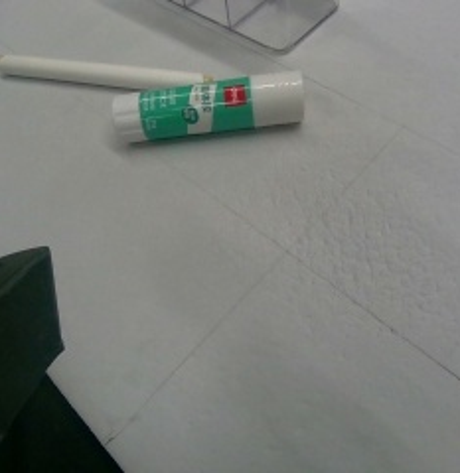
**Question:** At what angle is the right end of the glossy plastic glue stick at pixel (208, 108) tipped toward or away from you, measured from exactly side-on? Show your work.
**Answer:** Ends: right (302, 96); left (114, 121)
Axis, left to right (right, down, forward): [0.99, -0.10, -0.09]
Result: 6° toward me.

